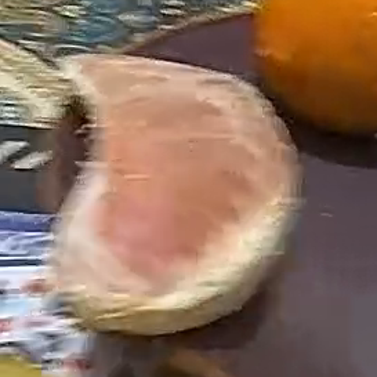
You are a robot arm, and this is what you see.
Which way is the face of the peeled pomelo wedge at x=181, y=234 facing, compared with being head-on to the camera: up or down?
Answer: up
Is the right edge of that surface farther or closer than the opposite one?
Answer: farther
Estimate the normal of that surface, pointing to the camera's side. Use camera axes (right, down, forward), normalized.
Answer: x=0.38, y=-0.72, z=-0.58
